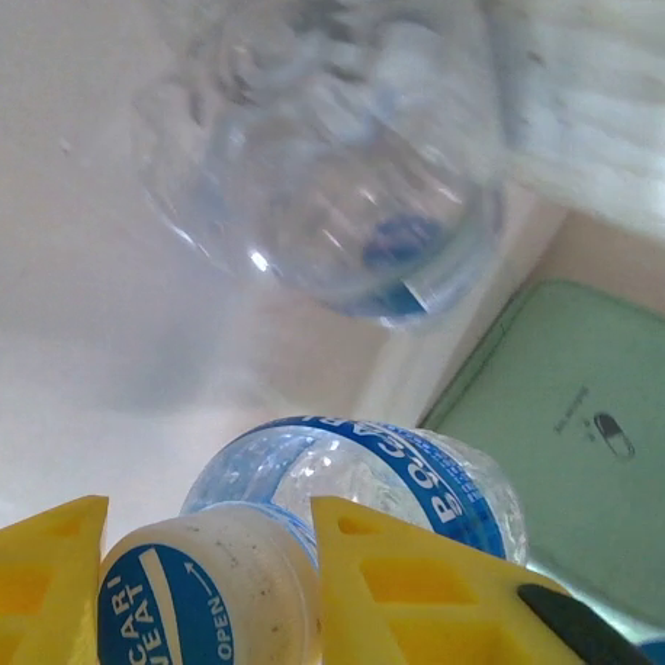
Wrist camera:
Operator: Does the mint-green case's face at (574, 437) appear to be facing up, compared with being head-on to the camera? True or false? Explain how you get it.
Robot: Normal (right, down, forward): [-0.08, -0.48, -0.87]
Result: true
